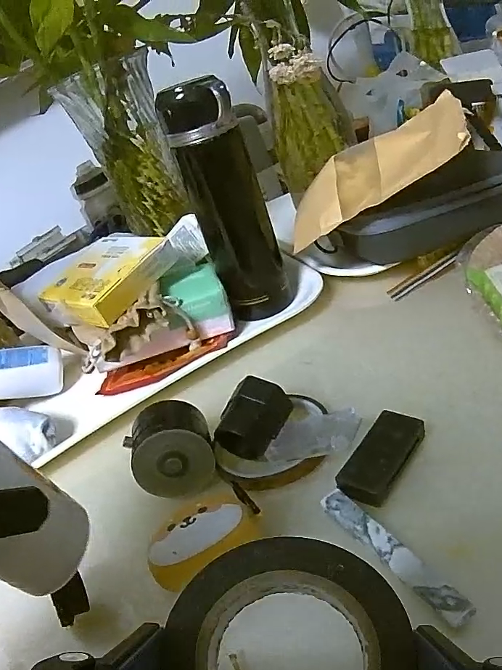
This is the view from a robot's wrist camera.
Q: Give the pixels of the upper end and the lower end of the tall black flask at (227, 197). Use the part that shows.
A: (189, 80) and (265, 318)
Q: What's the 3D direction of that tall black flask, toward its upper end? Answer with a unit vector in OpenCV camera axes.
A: x=-0.27, y=-0.81, z=-0.51
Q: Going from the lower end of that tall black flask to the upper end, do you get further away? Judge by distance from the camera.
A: Nope
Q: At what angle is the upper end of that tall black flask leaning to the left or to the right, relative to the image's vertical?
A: Left by 18 degrees
